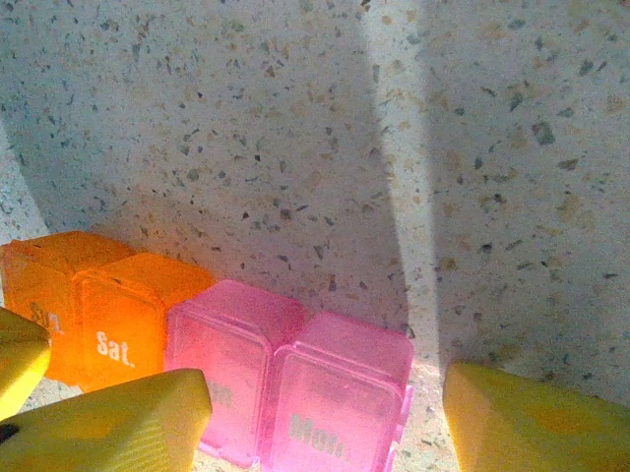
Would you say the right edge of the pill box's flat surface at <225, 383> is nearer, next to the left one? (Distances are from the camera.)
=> Yep
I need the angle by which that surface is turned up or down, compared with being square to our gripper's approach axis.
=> Up by 12 degrees
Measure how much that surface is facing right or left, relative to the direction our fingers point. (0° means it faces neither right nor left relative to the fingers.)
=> Left by 21 degrees
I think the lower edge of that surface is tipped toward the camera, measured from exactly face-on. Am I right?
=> Nope
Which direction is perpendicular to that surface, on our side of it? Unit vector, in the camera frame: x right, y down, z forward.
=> [-0.35, 0.22, -0.91]
